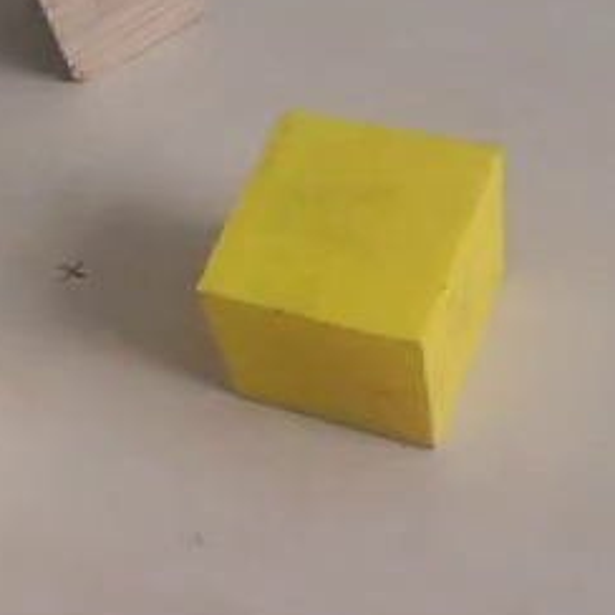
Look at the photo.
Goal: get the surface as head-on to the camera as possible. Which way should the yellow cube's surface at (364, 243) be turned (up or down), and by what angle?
Turn it down by 34°
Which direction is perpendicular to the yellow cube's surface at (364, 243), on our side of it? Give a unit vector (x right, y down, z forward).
x=-0.14, y=-0.51, z=-0.85
